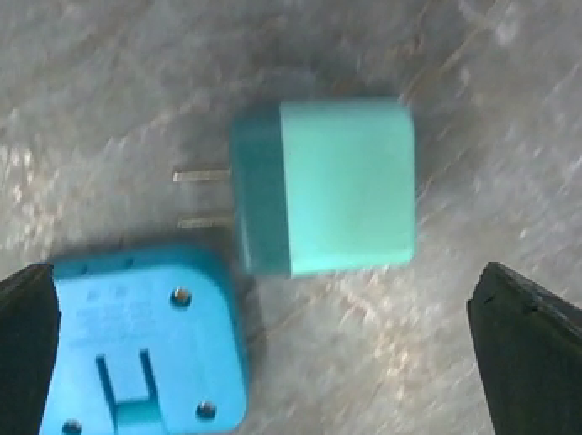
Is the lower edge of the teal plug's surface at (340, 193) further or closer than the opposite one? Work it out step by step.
Normal (right, down, forward): [0.13, 0.25, -0.96]
Result: further
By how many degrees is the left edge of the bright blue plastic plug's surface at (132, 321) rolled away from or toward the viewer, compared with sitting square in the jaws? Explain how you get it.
Normal (right, down, forward): [0.00, 0.31, -0.95]
Line between the fingertips: [1.00, 0.00, 0.02]
Result: 2 deg away
